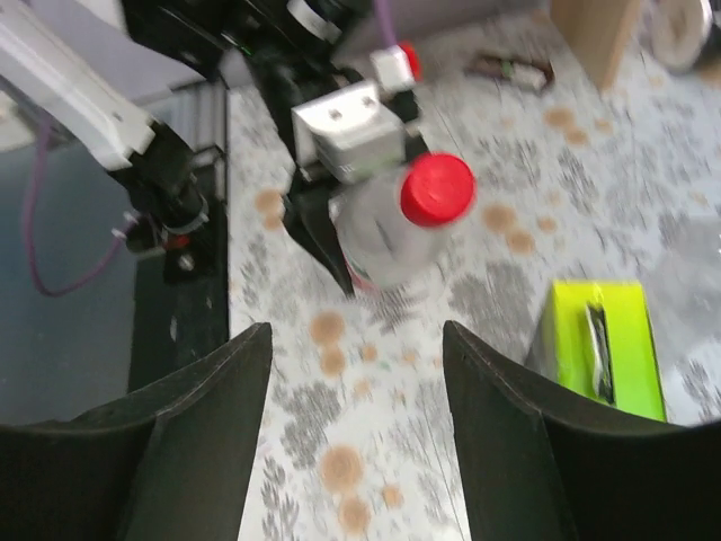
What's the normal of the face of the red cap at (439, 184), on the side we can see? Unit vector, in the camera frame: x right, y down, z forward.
[0.02, -0.11, -0.99]

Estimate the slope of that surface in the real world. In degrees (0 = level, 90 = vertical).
27 deg

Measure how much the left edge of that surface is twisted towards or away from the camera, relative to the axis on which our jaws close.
1 deg towards the camera

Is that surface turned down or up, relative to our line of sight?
up

